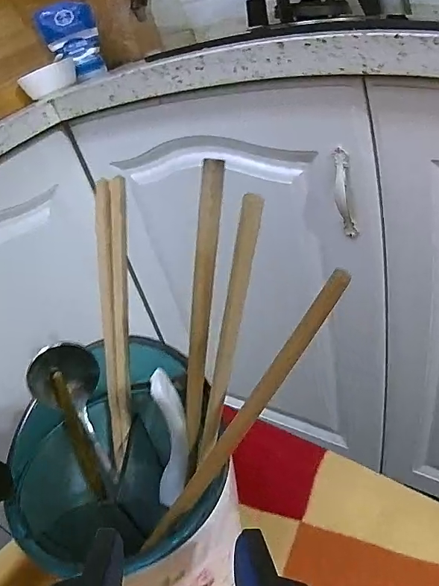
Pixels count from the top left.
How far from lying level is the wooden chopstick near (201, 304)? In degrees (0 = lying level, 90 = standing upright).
64°
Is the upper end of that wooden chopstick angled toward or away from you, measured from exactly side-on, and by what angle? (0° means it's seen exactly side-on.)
20° toward me
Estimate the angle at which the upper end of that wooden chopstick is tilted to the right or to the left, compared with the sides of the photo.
5° to the right
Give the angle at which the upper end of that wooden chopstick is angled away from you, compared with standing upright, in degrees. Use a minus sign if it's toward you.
12
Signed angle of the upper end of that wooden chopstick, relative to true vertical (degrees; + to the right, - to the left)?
23
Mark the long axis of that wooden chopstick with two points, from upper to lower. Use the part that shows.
(212, 159) and (188, 450)
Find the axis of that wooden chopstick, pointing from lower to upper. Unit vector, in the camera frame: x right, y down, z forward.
[0.10, -0.96, -0.28]
